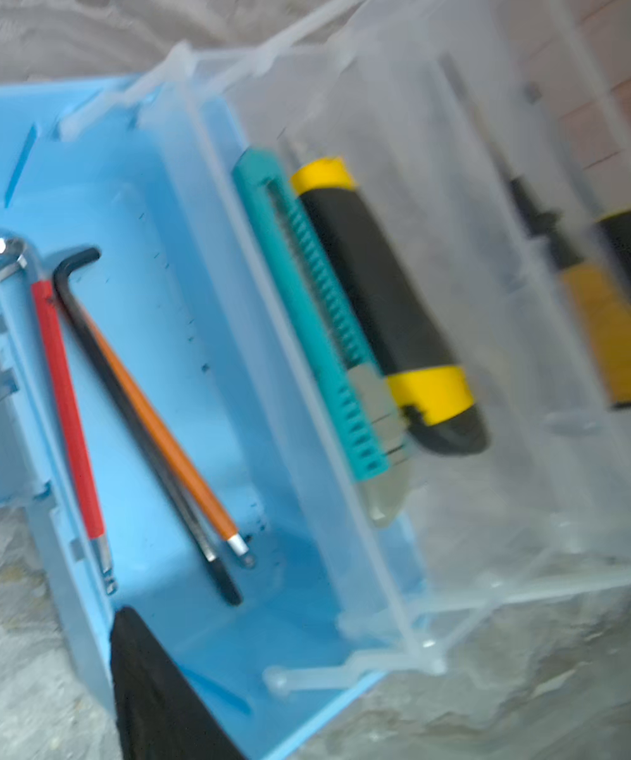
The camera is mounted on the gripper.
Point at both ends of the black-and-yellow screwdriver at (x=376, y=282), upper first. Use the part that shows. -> (x=295, y=124) and (x=464, y=455)
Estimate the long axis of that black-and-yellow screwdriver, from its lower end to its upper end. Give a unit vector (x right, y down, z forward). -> x=-0.38, y=-0.92, z=-0.02
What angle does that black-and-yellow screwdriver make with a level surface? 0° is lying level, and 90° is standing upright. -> 4 degrees
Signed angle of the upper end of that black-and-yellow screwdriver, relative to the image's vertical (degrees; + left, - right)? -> 27
